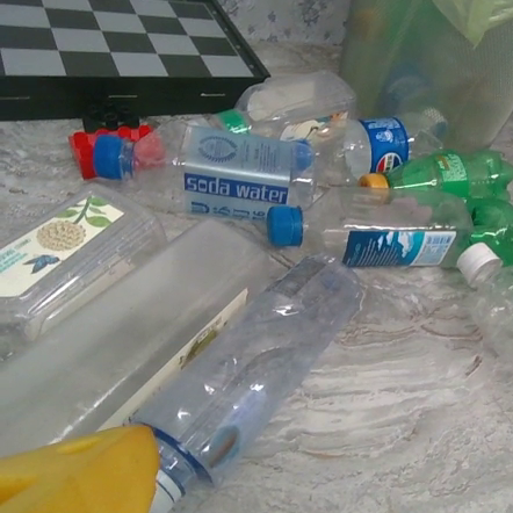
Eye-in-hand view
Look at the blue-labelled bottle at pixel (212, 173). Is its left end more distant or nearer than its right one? More distant.
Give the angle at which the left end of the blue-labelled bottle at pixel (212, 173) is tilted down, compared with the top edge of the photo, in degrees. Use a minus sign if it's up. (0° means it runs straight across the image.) -6
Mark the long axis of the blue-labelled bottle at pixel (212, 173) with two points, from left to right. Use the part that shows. (94, 161) and (314, 183)
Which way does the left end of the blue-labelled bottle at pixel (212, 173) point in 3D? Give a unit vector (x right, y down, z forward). [-0.99, -0.08, 0.12]
